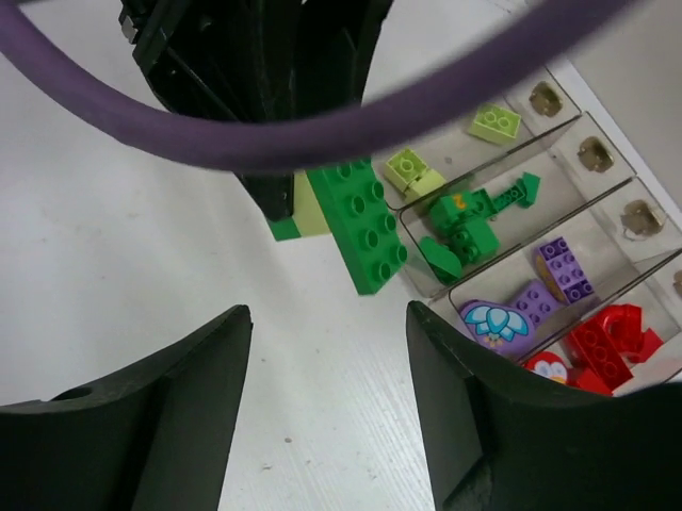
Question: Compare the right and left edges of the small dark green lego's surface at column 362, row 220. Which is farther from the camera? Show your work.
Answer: Normal (right, down, forward): (0.65, -0.08, -0.75)
Result: Right

